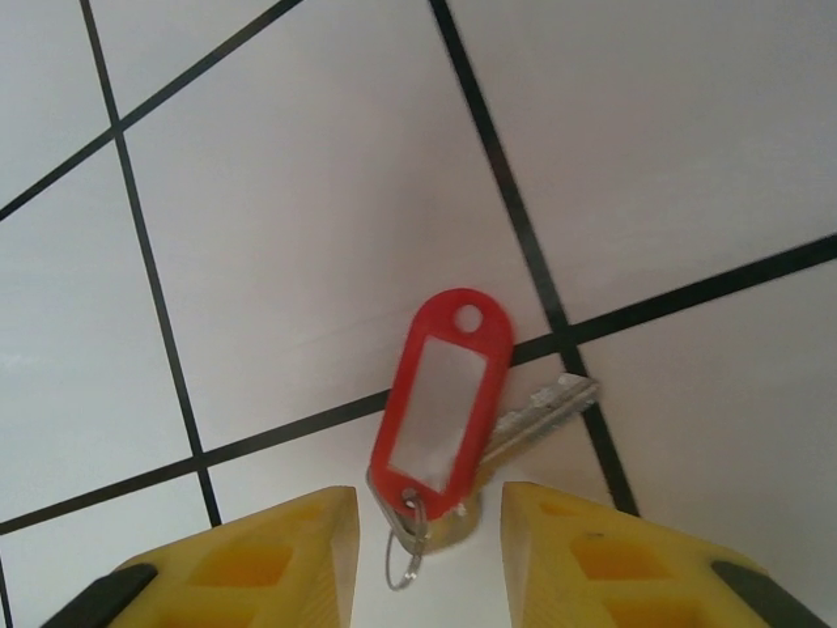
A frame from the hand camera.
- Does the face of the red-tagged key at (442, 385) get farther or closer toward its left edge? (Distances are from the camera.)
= farther
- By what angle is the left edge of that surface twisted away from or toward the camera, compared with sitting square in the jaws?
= 21° away
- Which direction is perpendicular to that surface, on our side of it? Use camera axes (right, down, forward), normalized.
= [-0.37, 0.00, -0.93]
